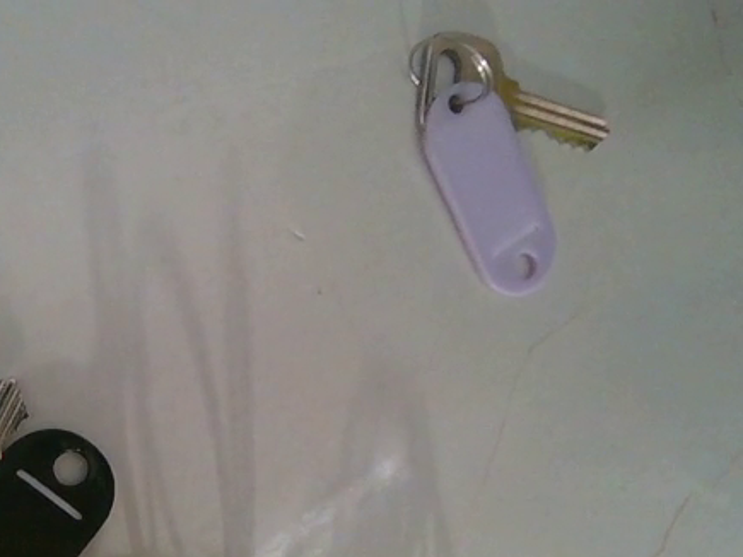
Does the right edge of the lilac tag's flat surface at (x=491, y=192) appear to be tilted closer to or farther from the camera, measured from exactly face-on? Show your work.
Normal (right, down, forward): (0.53, -0.12, -0.84)
Result: farther
